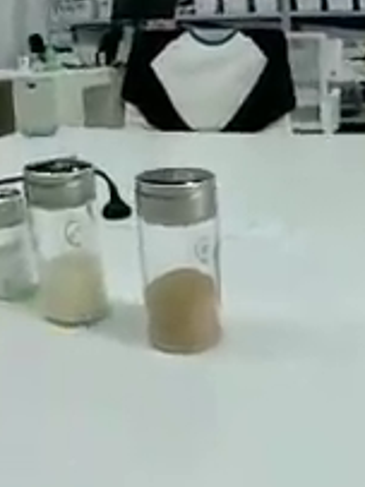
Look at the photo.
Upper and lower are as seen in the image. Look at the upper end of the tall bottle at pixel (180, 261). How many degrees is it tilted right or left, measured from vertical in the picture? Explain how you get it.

Ends: upper (177, 169); lower (185, 353)
Result: Left by 3°

